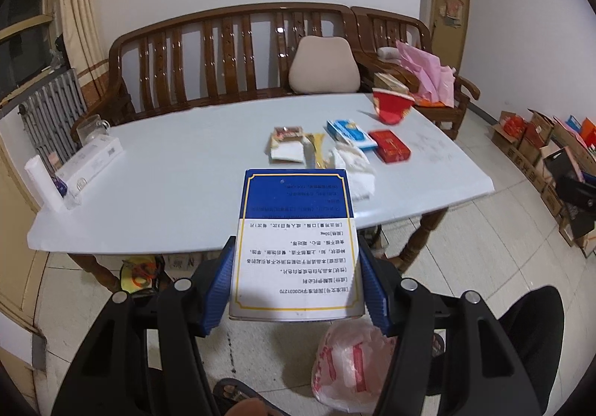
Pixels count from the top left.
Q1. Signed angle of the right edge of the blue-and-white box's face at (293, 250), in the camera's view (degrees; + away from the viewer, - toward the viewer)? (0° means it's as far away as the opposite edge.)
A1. -1

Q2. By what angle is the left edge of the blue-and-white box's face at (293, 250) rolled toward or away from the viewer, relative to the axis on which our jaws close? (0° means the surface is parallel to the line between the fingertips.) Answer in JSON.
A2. {"direction": "away", "degrees": 2}

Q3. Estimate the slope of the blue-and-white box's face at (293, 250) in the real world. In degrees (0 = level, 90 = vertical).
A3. 11°

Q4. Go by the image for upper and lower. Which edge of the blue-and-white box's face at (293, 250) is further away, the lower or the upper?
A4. the upper edge

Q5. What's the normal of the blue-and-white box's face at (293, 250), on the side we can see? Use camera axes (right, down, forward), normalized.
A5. [-0.01, -0.49, -0.87]

